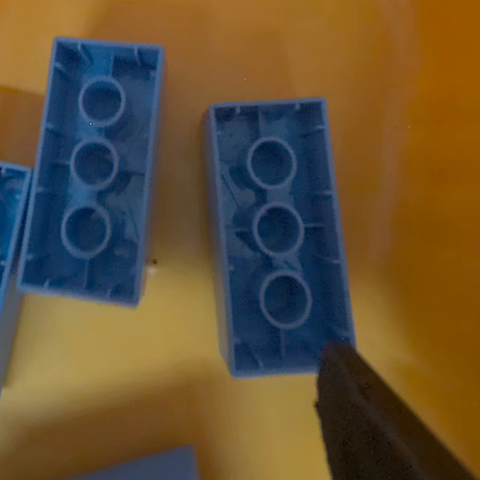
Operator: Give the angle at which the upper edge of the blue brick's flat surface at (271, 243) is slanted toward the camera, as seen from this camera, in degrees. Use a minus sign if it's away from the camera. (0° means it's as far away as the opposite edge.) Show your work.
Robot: Normal (right, down, forward): [0.16, 0.04, -0.99]
Result: 3
